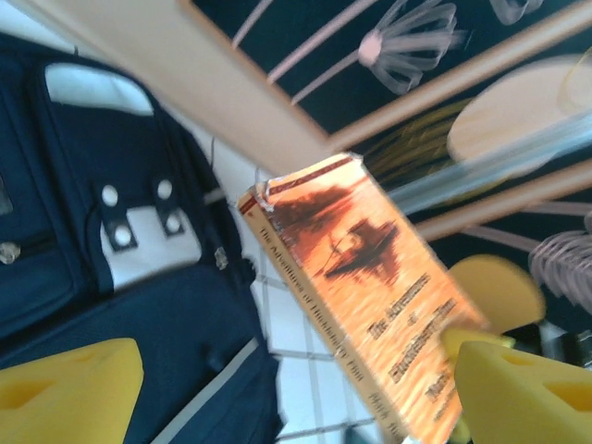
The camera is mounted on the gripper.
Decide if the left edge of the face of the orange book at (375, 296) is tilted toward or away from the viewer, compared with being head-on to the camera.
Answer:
toward the viewer
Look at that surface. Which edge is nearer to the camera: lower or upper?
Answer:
the lower edge
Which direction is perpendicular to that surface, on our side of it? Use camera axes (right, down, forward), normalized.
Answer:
x=0.51, y=-0.45, z=-0.73
